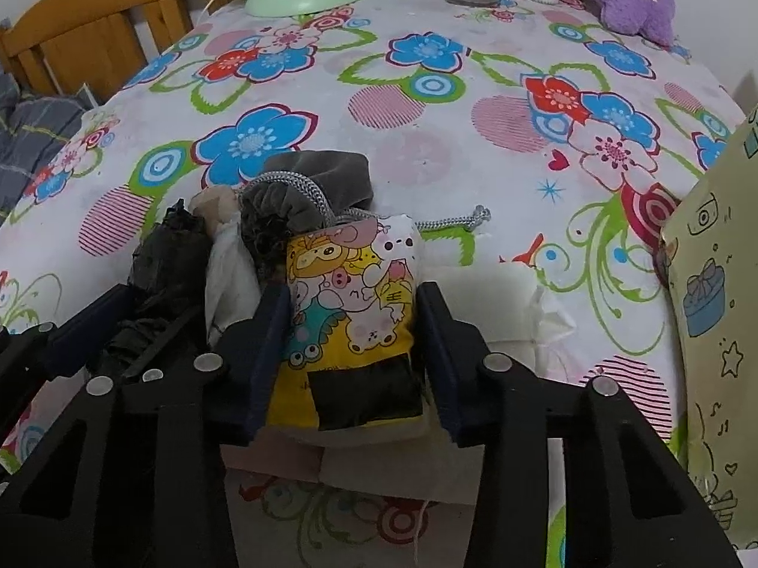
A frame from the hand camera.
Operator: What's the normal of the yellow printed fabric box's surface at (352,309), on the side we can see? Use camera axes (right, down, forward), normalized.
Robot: (-0.18, -0.50, -0.85)
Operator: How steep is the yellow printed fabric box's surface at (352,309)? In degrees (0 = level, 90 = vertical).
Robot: 9 deg
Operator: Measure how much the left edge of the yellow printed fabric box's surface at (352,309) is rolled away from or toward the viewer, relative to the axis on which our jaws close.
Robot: Away by 14 deg
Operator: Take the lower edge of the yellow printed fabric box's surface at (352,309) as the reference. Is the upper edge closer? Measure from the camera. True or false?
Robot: False
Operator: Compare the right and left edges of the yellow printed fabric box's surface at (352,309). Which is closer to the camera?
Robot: Right
